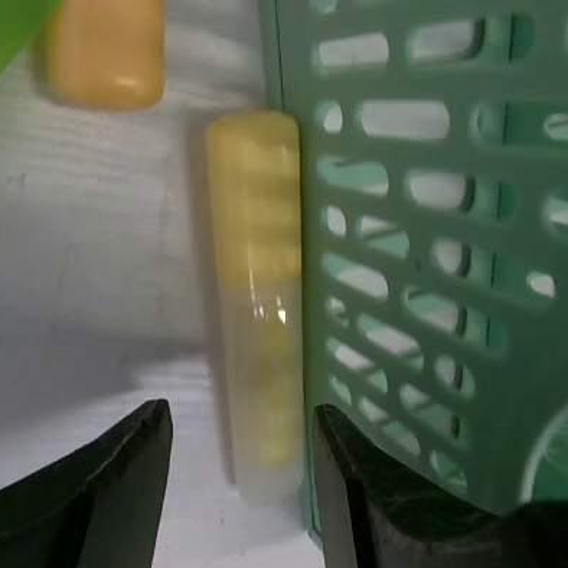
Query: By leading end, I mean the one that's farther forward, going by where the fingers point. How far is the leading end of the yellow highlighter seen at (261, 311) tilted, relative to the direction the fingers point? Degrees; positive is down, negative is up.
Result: -67
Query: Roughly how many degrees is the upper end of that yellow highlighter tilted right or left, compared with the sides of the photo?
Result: Left by 3 degrees
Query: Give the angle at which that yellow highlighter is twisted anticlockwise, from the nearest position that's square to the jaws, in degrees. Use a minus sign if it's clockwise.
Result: 3
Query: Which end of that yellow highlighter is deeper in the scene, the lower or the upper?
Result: Lower
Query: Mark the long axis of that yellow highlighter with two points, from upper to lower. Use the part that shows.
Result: (249, 112) and (272, 501)
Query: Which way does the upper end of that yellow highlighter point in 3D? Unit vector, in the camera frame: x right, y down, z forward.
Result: (-0.04, -0.93, -0.36)
